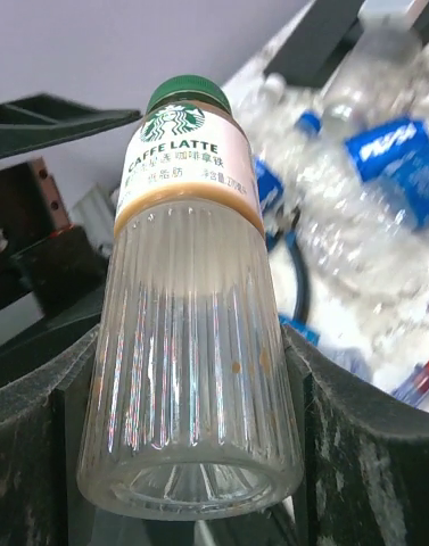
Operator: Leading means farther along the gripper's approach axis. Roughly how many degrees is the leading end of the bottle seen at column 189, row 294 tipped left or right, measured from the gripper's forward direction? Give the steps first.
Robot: Ends: upper column 187, row 76; lower column 192, row 519
Axis, lower to upper (right, down, forward): x=-0.04, y=-0.79, z=0.62
Fingers: x=0.00, y=-0.76, z=0.65
Result: 2° left.
